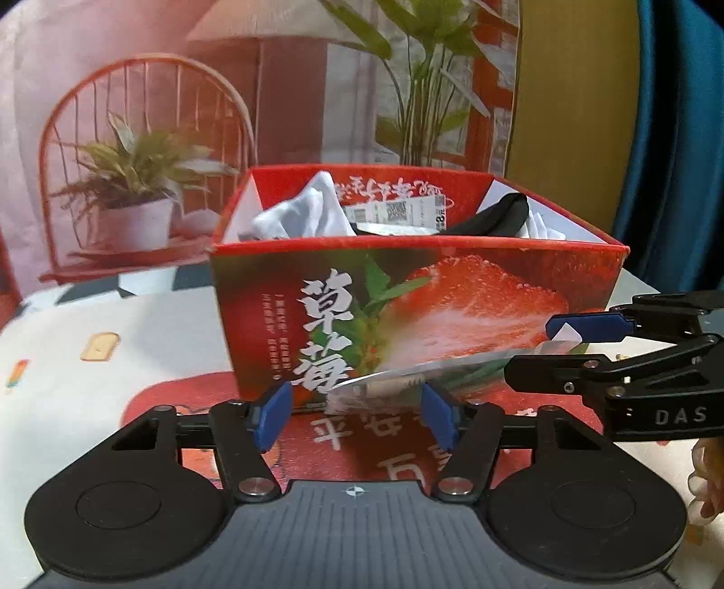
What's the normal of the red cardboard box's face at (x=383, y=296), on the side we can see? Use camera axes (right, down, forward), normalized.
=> x=0.19, y=0.51, z=-0.84
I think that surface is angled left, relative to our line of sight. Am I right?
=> no
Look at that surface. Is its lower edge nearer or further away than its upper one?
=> further away
